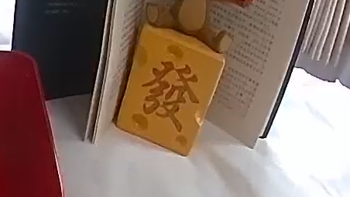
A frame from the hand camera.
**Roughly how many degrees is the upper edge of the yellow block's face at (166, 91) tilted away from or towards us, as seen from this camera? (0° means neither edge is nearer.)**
towards by 19 degrees

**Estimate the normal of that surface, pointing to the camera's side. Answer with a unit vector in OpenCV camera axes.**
[-0.04, 0.34, -0.94]

